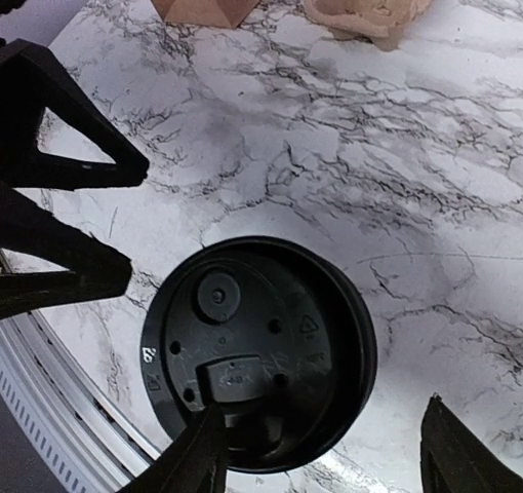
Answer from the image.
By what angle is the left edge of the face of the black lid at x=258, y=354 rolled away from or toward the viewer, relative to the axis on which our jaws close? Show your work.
Normal (right, down, forward): x=-0.33, y=-0.17, z=-0.93
Line between the fingertips: x=0.99, y=-0.01, z=-0.16
Result: 10° away from the viewer
